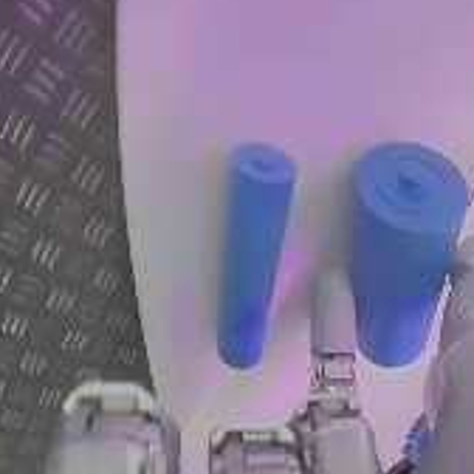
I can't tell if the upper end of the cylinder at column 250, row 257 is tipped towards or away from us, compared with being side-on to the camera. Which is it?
towards
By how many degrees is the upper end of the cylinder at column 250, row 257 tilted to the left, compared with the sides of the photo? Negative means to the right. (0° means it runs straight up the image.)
-7
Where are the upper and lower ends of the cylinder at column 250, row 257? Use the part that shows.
column 266, row 145 and column 239, row 368
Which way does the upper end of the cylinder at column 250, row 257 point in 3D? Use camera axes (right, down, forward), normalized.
x=0.10, y=-0.82, z=-0.56
